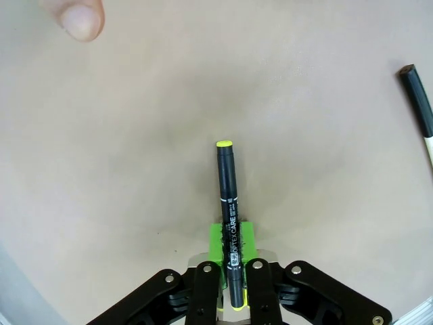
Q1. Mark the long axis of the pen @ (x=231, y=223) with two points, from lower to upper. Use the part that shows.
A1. (x=236, y=307) and (x=224, y=140)

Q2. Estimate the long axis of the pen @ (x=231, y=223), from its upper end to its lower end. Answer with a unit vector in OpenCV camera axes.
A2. (0.08, 1.00, 0.02)

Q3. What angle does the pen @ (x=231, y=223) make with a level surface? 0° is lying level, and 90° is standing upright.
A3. 14°

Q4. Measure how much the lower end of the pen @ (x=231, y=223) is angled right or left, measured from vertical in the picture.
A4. right by 4°

